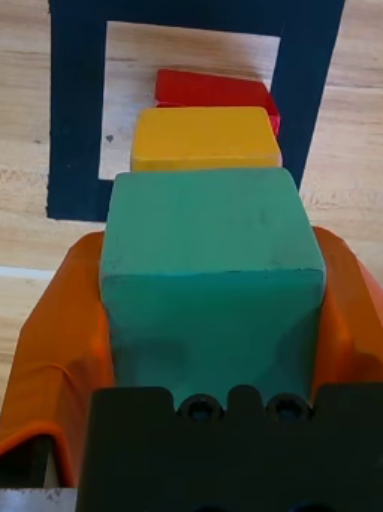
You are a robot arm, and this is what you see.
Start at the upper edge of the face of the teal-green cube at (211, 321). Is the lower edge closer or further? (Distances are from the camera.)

further

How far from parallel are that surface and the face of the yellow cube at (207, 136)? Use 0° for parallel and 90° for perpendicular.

87°

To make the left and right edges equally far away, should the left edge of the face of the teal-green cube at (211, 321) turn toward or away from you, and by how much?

turn it 3° away from me

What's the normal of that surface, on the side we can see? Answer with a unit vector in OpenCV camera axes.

x=0.01, y=0.56, z=-0.83

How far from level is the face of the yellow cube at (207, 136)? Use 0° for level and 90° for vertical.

85°

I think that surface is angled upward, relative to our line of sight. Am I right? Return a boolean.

true

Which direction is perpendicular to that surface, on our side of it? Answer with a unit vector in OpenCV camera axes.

x=-0.03, y=-0.80, z=-0.60

